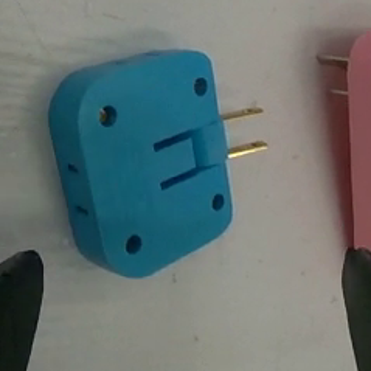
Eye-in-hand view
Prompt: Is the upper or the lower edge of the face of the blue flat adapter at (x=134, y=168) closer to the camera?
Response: upper

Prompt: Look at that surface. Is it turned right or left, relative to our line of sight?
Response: right

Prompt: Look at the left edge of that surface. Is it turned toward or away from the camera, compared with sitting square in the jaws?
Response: toward

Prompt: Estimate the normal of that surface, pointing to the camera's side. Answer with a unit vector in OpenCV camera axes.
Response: x=0.65, y=0.17, z=-0.74

